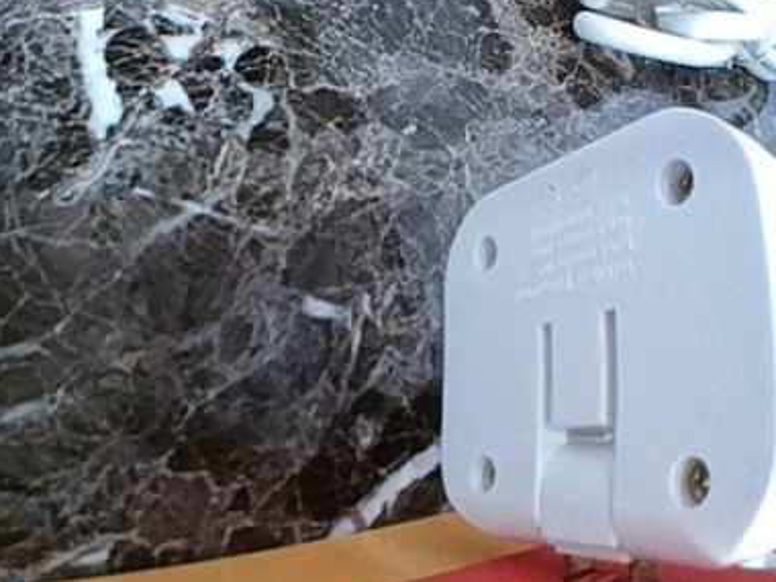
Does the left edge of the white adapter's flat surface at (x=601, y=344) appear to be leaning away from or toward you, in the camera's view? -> away
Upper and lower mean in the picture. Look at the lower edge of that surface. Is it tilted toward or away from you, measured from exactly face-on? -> toward
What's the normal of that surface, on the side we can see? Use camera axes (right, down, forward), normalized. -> (-0.85, -0.14, -0.50)
